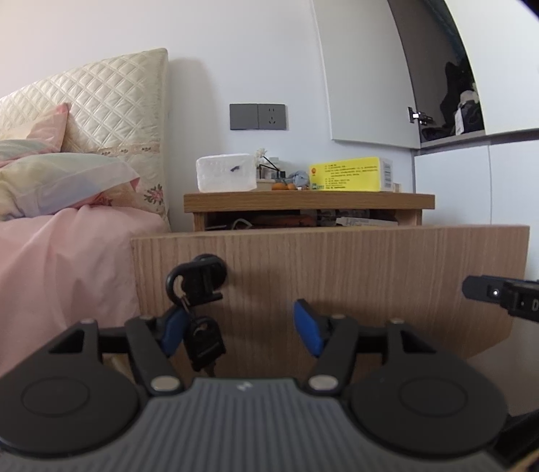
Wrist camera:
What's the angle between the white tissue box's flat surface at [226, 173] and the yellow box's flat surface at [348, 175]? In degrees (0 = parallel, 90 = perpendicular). 65 degrees
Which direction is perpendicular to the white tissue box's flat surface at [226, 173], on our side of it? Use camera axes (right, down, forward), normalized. x=0.13, y=0.07, z=-0.99
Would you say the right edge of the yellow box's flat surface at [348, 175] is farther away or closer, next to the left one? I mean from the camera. closer
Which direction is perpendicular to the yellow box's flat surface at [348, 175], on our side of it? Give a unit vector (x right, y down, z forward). x=-0.84, y=0.09, z=-0.54
